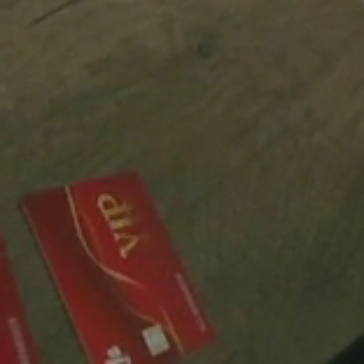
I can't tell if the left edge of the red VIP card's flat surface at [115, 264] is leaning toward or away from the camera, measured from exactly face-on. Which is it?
toward
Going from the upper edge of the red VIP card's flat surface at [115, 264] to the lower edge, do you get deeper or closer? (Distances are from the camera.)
closer
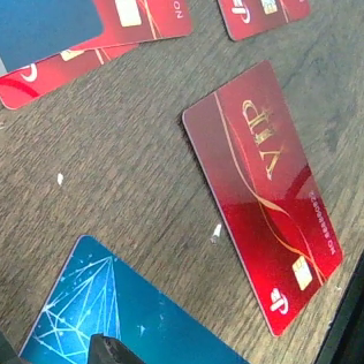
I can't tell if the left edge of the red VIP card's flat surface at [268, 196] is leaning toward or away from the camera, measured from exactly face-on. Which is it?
toward
